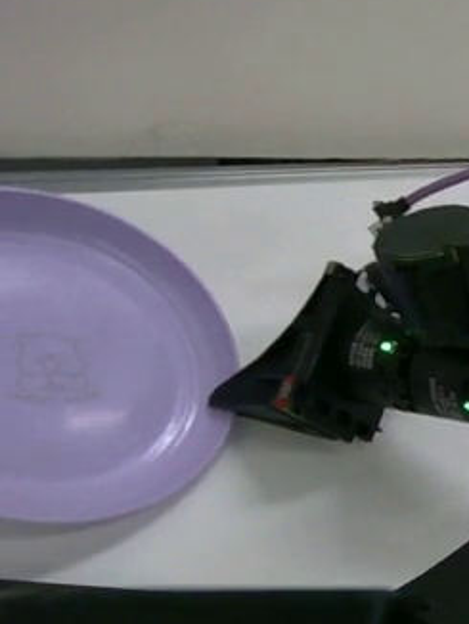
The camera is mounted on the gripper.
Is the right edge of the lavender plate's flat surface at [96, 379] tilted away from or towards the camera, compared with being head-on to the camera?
Away.
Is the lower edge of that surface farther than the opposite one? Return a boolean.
False
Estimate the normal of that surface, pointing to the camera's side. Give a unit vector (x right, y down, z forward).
(0.27, -0.49, -0.83)
